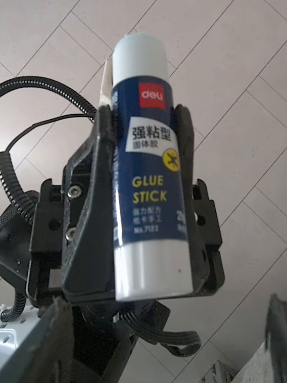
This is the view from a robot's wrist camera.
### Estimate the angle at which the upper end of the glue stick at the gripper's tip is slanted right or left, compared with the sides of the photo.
3° left.

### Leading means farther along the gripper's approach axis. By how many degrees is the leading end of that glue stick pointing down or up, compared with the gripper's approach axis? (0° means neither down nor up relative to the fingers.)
36° up.

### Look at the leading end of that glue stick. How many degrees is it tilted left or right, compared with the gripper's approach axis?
5° left.

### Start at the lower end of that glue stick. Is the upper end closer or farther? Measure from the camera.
Farther.

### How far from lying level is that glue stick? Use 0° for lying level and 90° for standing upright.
42°.

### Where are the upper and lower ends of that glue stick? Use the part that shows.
(141, 33) and (154, 298)

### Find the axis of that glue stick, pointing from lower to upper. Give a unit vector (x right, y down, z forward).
[-0.05, -0.95, 0.30]

